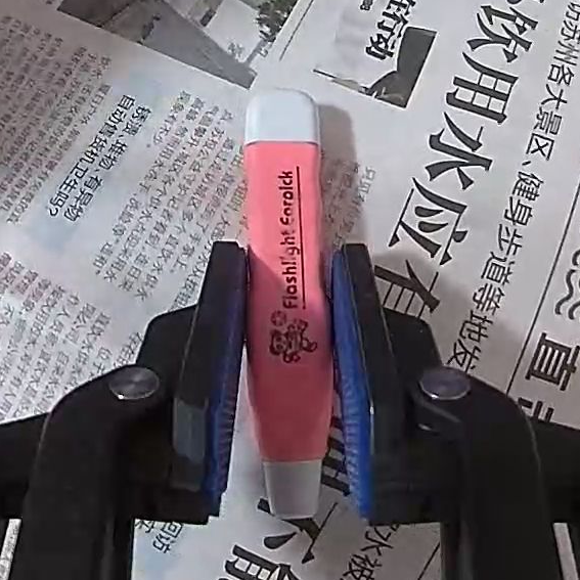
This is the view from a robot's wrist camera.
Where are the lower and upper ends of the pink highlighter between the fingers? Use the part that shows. (x=294, y=518) and (x=282, y=90)
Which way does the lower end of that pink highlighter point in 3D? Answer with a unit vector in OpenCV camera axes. x=0.03, y=0.99, z=-0.14
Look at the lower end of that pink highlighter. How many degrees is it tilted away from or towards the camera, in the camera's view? 7 degrees towards the camera
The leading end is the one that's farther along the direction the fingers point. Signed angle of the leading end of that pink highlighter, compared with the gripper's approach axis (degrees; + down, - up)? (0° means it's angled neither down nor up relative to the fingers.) -50
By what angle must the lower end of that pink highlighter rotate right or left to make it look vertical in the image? turn it 2 degrees left
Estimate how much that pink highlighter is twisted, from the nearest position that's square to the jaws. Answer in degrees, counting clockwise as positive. -2
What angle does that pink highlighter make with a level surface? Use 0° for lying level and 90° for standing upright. 2 degrees
